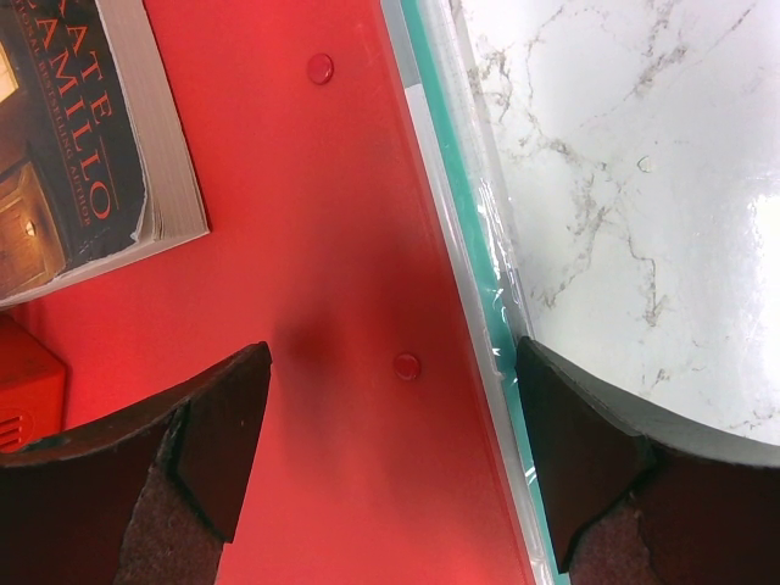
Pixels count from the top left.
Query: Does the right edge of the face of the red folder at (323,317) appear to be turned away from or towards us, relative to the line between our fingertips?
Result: towards
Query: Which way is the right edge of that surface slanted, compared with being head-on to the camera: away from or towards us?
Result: towards
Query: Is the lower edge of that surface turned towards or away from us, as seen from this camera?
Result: away
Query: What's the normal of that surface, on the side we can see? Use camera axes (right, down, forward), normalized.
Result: [-0.35, 0.16, -0.92]
